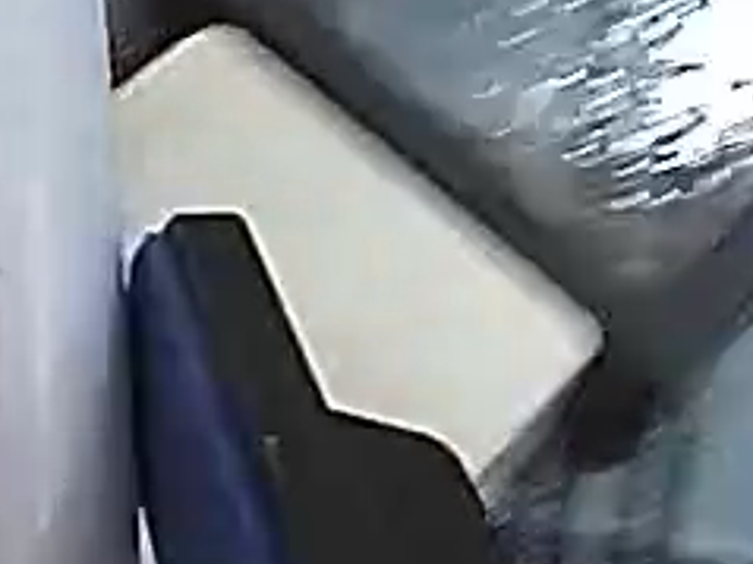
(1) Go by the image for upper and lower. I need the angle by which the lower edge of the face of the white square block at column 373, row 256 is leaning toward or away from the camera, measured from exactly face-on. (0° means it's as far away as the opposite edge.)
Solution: 31° toward.
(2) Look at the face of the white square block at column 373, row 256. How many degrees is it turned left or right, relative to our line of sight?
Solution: 12° right.
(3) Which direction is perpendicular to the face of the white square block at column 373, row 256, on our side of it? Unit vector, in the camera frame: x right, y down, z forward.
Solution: [0.18, -0.50, -0.85]
